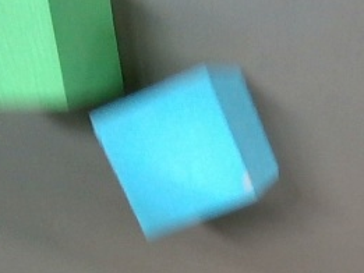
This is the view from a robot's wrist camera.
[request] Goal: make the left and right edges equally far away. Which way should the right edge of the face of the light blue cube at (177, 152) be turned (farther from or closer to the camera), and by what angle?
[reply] turn it 20 deg farther from the camera
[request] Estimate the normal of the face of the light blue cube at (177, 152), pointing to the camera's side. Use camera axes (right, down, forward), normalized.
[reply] (-0.34, 0.12, -0.93)
